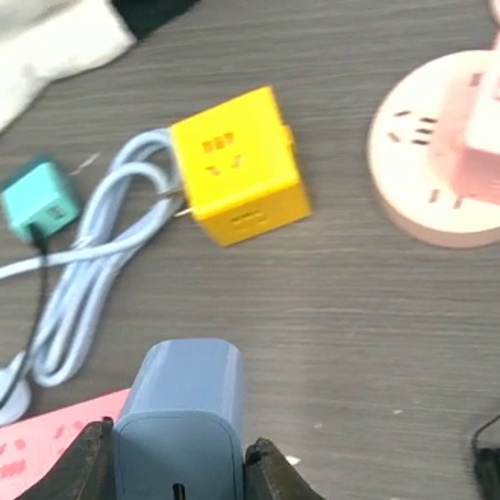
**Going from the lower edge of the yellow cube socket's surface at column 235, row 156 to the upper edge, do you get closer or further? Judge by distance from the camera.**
Further.

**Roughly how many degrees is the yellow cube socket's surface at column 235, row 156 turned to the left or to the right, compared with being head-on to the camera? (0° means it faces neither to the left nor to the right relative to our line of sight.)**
Left by 16 degrees.

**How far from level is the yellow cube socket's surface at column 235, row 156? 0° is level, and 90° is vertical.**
0 degrees.

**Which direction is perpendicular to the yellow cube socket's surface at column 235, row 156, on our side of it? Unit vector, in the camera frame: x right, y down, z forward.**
x=-0.23, y=-0.28, z=-0.93

